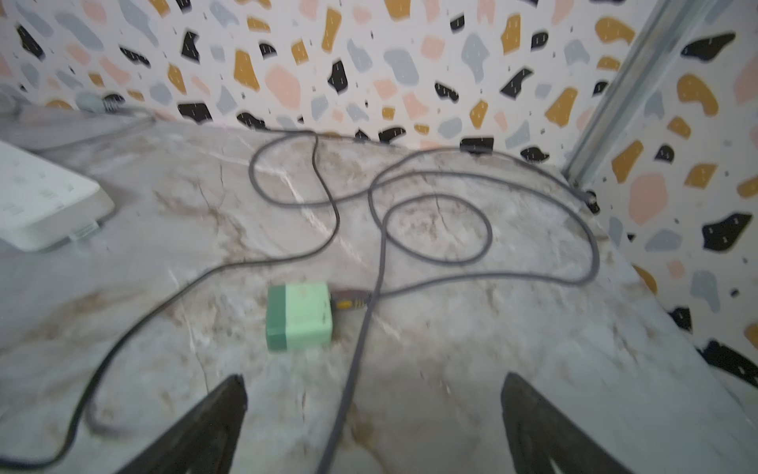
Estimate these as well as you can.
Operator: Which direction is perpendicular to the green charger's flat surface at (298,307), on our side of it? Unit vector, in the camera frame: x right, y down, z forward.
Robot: (0.14, -0.71, -0.69)
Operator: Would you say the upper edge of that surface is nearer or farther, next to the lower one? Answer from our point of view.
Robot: Farther
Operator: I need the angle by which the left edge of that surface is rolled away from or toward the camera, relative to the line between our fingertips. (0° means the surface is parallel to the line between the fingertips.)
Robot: 7° toward the camera
